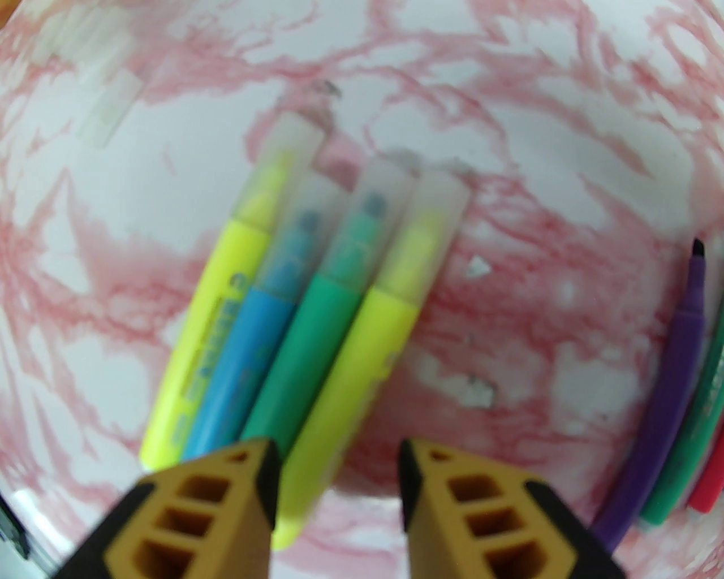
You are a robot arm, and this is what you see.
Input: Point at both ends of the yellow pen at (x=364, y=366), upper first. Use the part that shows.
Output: (x=449, y=174) and (x=268, y=545)
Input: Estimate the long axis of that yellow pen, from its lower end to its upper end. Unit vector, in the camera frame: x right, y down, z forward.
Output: (0.42, -0.91, 0.00)
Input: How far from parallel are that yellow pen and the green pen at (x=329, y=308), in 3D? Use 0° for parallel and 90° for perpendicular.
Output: 2°.
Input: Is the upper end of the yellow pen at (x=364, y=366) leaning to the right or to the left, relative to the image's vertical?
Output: Right.
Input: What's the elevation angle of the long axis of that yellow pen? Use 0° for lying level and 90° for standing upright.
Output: 3°.
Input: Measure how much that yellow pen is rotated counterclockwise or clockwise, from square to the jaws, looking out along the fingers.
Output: CW by 28°.
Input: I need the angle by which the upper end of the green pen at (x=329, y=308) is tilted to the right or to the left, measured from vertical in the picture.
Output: Right by 25°.
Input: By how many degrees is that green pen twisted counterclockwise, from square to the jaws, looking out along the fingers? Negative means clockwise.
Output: -29
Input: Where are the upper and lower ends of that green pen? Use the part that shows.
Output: (x=396, y=164) and (x=262, y=449)
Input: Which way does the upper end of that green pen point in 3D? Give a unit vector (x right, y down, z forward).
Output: (0.42, -0.91, 0.03)
